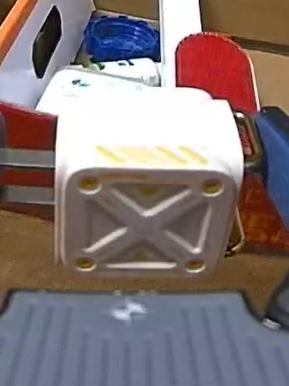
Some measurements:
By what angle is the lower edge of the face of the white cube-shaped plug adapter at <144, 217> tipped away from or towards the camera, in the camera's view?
32 degrees away.
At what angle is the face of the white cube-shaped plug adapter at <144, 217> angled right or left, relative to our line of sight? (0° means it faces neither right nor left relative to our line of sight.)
5 degrees right.
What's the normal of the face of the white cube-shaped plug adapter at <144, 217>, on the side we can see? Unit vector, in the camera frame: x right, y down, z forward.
[0.08, 0.50, -0.86]
